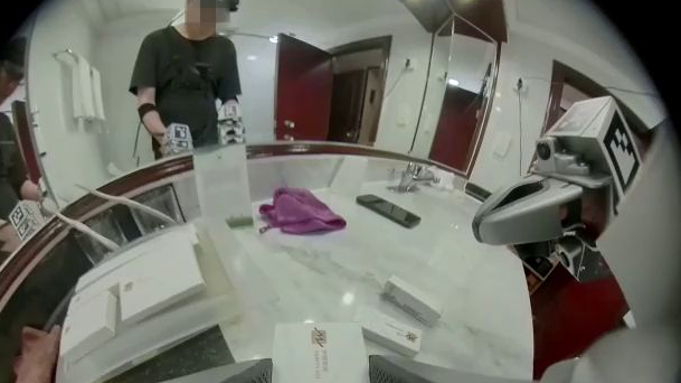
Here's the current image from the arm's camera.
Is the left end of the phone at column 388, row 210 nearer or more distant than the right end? More distant.
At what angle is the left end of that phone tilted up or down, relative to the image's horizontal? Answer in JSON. {"direction": "up", "degrees": 26}
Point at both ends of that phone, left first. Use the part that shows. column 358, row 196 and column 418, row 225
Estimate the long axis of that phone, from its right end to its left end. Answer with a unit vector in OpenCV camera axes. (-0.76, -0.31, 0.57)
